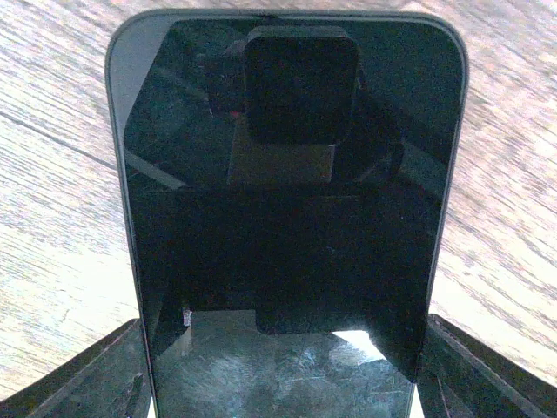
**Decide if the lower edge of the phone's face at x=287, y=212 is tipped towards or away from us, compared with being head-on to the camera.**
away

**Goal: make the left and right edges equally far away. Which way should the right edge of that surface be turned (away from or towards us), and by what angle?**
turn it 4° towards us

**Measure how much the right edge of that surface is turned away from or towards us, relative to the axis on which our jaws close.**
3° away

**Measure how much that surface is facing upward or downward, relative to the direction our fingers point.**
8° up

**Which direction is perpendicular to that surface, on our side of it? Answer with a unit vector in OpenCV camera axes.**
(0.04, 0.29, -0.96)

